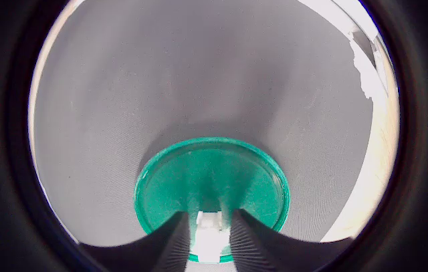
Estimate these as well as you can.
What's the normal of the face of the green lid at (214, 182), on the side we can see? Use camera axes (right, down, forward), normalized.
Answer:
[-0.01, 0.05, -1.00]
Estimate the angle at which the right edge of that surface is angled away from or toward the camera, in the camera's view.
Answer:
0 deg.
